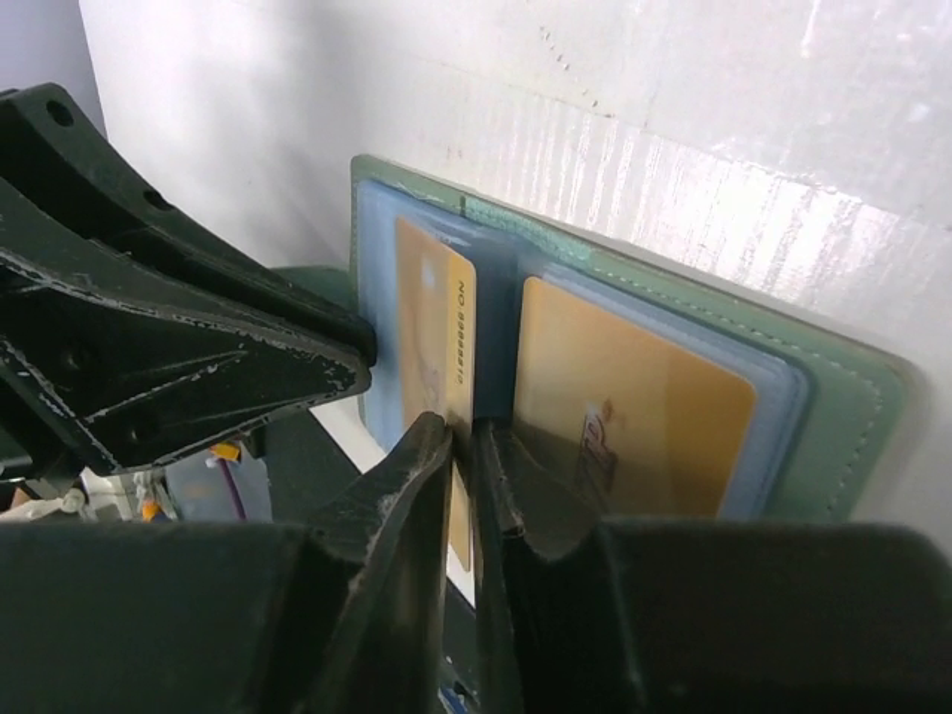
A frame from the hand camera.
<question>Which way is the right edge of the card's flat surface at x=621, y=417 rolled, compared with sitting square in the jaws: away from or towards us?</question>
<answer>towards us</answer>
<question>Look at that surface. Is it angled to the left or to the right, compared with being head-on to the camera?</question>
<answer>to the left</answer>
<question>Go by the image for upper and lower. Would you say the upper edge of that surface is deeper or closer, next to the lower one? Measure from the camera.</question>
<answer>closer</answer>
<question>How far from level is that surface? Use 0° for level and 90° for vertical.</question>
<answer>3°</answer>
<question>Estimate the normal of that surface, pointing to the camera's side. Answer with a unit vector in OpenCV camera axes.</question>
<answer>x=-0.75, y=0.24, z=-0.61</answer>
